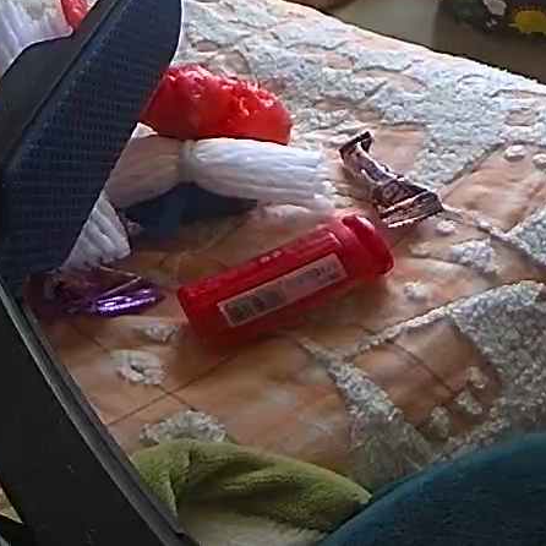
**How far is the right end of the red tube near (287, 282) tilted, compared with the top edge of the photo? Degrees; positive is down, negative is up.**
-26

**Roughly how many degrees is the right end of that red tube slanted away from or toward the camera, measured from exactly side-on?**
Away from the camera by 12°

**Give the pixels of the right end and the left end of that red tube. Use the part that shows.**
(382, 233) and (189, 325)

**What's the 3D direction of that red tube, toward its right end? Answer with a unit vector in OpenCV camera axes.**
x=0.86, y=-0.47, z=0.19

